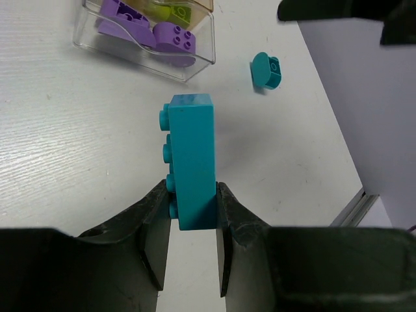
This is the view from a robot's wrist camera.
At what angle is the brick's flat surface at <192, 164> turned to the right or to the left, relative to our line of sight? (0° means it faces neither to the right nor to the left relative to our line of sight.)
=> 1 degree to the right
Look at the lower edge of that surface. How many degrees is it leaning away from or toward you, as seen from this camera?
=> 22 degrees away from me
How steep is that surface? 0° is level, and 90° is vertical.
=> 47 degrees
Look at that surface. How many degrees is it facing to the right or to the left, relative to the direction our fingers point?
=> 4 degrees to the right
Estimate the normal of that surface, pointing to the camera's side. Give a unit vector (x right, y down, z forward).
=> x=0.07, y=0.35, z=-0.93
